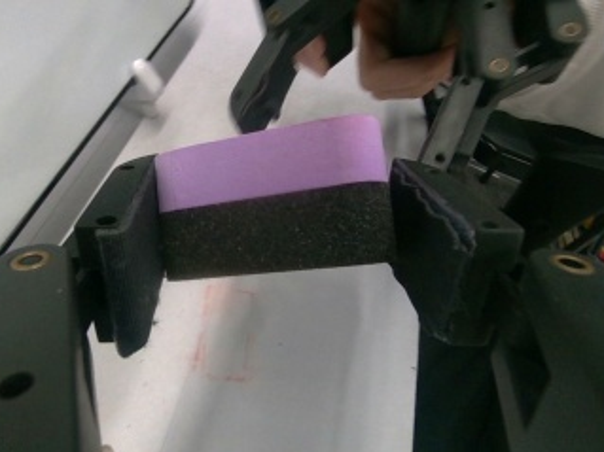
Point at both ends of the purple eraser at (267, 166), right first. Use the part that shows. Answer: (384, 146) and (155, 185)
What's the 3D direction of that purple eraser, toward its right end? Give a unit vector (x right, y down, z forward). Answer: [0.99, -0.15, -0.03]
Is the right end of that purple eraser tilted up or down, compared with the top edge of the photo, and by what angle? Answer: Up by 10 degrees.
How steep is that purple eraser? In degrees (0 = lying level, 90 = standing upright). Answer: 26 degrees.
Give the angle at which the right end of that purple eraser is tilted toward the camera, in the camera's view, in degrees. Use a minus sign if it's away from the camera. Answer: 6
